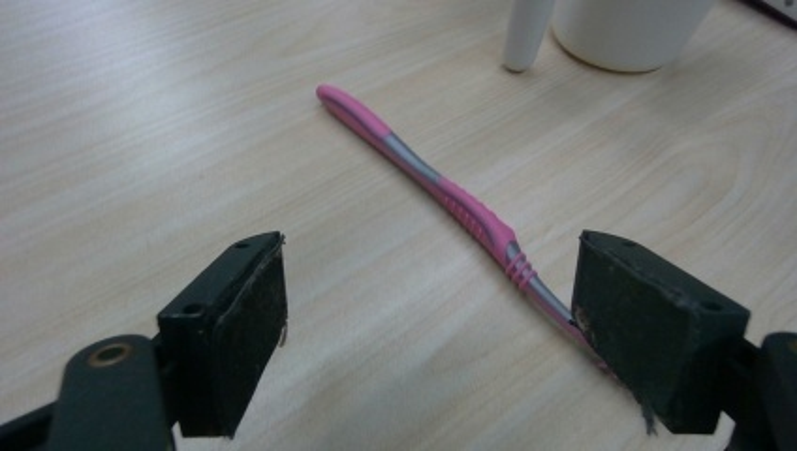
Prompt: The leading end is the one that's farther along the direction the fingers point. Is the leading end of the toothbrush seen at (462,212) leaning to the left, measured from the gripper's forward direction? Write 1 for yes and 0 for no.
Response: 1

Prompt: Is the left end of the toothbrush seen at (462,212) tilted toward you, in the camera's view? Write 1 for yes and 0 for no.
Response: 0

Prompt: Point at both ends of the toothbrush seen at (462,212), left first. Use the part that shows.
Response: (325,79) and (611,357)

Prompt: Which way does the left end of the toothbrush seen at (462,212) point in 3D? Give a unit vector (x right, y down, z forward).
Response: (-0.62, -0.67, 0.41)

